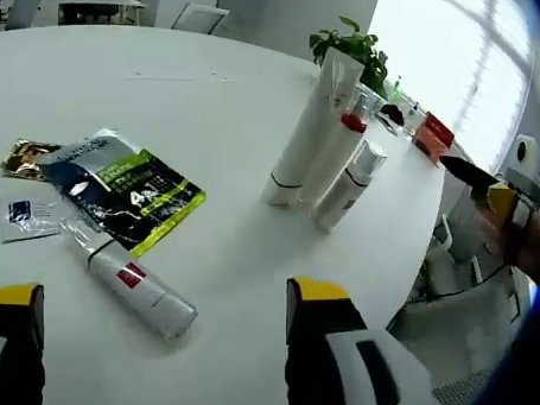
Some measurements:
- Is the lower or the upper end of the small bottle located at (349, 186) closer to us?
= upper
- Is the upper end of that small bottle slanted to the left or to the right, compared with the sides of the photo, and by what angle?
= 36 degrees right
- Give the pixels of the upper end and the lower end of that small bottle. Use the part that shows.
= (377, 144) and (317, 226)
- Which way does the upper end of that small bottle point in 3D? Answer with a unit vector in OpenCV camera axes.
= (0.45, -0.67, -0.58)
